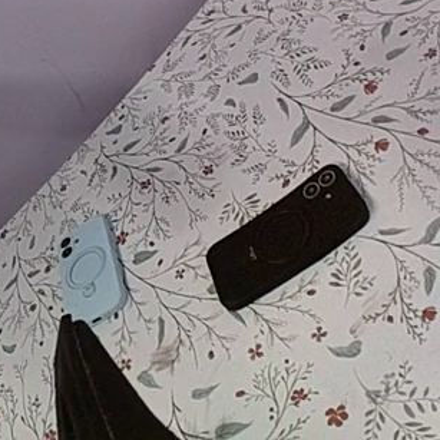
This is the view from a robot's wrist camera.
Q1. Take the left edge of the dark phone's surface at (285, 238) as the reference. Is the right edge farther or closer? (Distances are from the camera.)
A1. closer

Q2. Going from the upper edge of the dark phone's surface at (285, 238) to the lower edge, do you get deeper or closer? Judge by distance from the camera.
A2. closer

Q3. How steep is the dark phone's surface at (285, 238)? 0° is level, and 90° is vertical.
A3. 3 deg

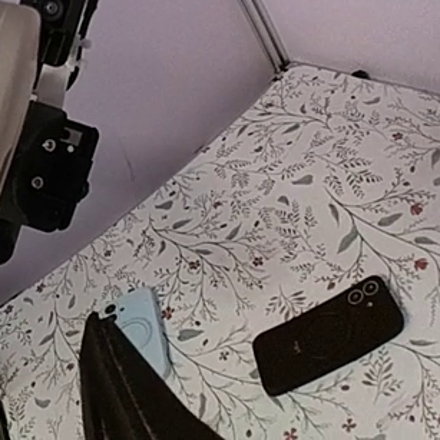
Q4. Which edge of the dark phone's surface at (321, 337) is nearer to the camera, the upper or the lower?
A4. lower

